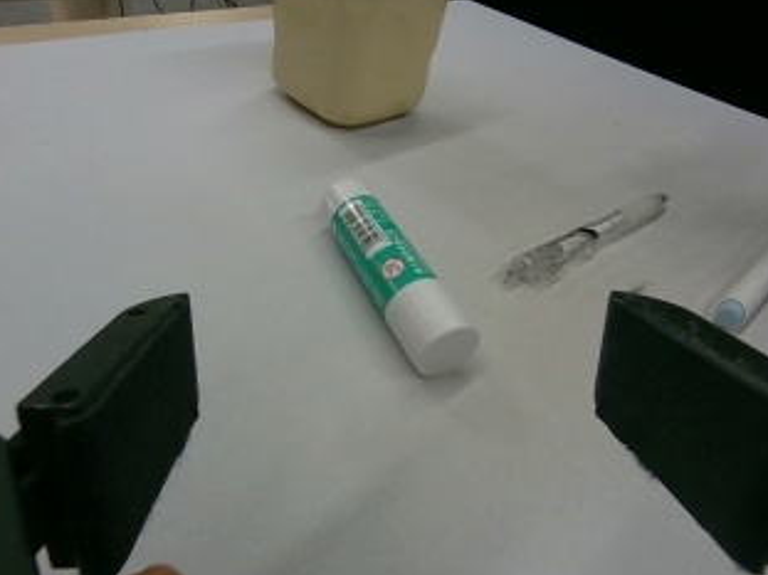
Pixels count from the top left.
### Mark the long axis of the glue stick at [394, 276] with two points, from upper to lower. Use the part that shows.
[333, 184] and [456, 369]

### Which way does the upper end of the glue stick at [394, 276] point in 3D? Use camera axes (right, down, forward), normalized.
[-0.43, -0.68, 0.60]

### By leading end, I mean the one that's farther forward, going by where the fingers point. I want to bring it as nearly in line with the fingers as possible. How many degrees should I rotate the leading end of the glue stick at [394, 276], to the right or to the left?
Turn it 26° right.

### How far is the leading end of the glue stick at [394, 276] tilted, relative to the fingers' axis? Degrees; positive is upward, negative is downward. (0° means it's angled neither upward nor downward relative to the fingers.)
30

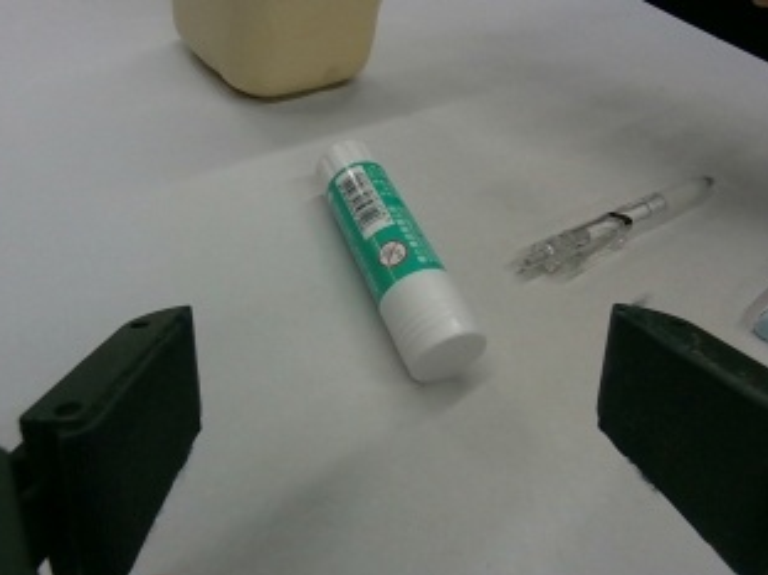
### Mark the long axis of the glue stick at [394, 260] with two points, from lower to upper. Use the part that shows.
[457, 373] and [331, 147]

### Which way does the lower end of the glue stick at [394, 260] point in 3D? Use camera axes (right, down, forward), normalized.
[0.39, 0.74, -0.55]

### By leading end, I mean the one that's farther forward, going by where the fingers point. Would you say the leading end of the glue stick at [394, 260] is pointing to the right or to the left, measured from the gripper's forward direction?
Left.

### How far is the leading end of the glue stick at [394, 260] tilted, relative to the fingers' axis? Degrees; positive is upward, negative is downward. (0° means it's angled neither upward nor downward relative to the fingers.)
36

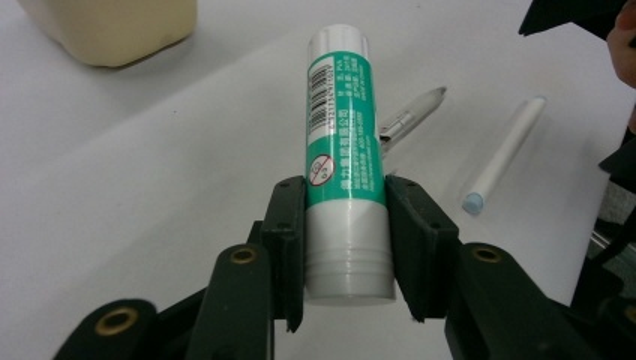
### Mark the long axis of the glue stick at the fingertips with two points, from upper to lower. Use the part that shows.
[338, 24] and [353, 304]

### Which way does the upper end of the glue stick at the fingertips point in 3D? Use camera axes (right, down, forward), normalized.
[-0.01, -0.91, 0.41]

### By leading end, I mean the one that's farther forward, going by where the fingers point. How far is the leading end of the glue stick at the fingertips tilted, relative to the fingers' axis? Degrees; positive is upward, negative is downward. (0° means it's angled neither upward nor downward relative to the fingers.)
48

